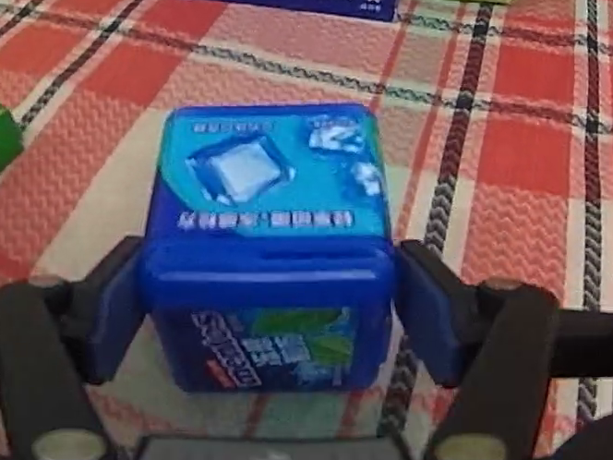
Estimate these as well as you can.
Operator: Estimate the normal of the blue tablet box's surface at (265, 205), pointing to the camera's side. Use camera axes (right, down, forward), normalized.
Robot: x=-0.02, y=-0.62, z=-0.78
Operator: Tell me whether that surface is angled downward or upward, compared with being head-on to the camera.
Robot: upward
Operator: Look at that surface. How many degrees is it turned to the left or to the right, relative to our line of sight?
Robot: to the left by 5 degrees
